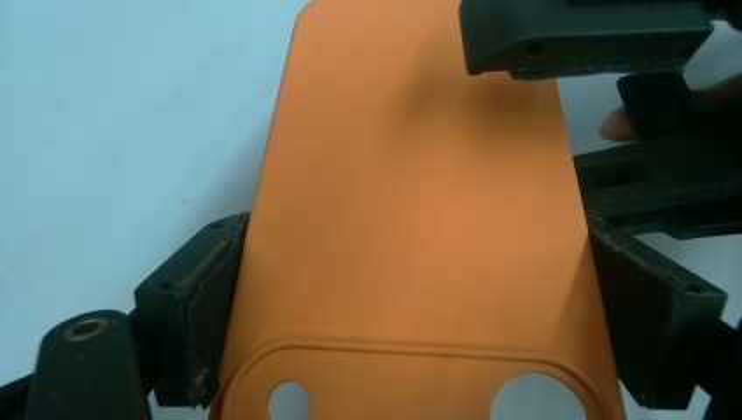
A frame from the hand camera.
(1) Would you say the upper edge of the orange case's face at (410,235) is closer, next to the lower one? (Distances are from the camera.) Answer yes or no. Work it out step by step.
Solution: Normal (right, down, forward): [-0.01, -0.37, -0.93]
Result: No
